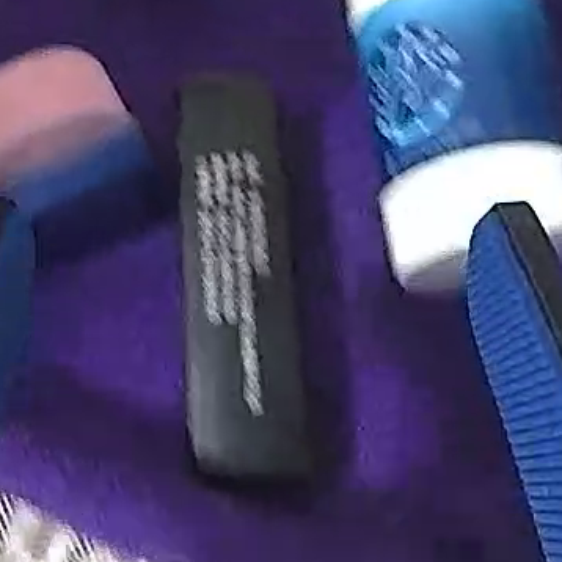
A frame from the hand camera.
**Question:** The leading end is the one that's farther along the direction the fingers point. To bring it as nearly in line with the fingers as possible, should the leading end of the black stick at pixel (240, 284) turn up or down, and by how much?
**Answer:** Turn it 42° down

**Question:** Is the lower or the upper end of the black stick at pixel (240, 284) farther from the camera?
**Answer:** Upper

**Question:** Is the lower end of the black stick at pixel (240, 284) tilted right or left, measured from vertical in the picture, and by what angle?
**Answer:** 2° right

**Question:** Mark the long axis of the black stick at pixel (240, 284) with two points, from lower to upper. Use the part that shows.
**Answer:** (249, 489) and (232, 77)

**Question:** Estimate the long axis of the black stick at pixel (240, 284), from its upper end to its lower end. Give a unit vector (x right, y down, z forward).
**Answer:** [0.06, 0.96, -0.26]

